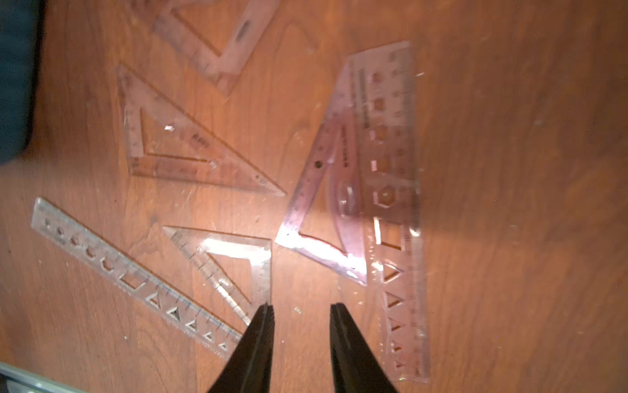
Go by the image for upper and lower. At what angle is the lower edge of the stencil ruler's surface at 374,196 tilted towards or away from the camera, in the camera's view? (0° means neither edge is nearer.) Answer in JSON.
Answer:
{"direction": "away", "degrees": 15}
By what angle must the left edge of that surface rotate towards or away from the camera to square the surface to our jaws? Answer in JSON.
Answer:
{"turn": "towards", "degrees": 8}
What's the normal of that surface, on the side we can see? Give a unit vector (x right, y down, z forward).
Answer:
(-0.12, 0.25, -0.96)
